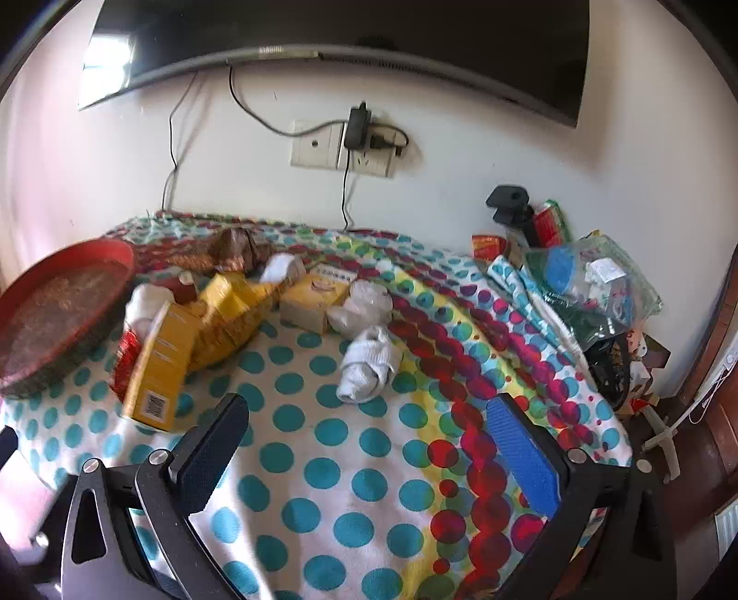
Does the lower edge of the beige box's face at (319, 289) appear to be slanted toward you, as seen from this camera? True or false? true
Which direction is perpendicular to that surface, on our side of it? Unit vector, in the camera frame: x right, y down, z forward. [0.14, -0.82, -0.56]
